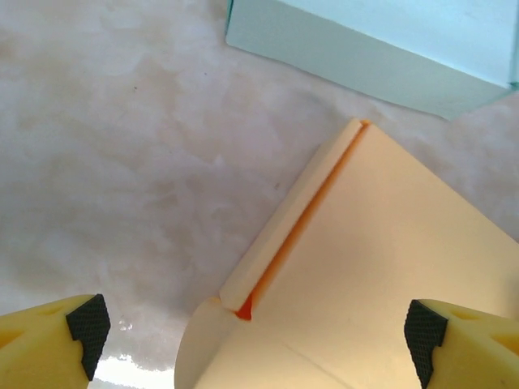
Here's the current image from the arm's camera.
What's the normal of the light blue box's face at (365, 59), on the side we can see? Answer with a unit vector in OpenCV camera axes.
(-0.21, 0.95, -0.24)
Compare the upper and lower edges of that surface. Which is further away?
Lower
